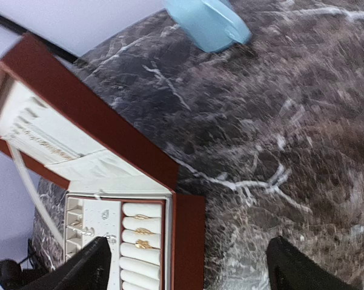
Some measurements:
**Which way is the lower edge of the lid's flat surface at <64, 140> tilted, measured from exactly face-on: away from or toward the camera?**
Away

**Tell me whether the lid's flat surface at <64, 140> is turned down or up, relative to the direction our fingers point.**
Down

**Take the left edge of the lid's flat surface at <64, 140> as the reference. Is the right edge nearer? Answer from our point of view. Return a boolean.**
True

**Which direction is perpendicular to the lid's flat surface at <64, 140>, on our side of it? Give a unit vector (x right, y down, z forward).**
[-0.18, 0.83, -0.52]

